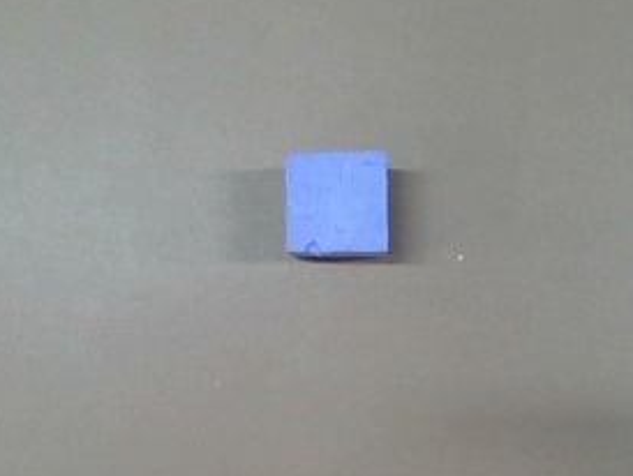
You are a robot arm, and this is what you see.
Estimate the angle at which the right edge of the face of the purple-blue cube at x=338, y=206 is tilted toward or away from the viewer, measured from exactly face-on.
Away by 1°.
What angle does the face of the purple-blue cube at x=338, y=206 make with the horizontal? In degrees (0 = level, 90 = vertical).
2°.
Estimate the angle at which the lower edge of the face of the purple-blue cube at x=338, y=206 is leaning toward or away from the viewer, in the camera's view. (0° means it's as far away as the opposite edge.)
Toward by 5°.
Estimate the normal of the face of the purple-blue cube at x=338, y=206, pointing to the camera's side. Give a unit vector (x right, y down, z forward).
x=0.00, y=-0.06, z=-1.00
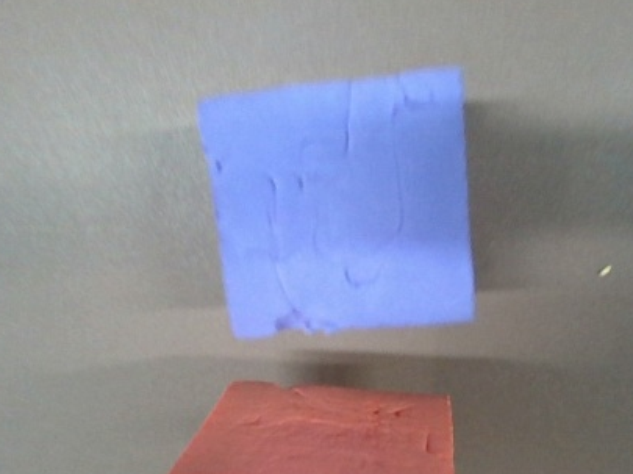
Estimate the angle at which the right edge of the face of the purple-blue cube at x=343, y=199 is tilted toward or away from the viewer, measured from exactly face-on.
Toward by 3°.
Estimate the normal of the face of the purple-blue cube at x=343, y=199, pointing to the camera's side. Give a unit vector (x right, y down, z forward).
x=-0.09, y=0.11, z=-0.99
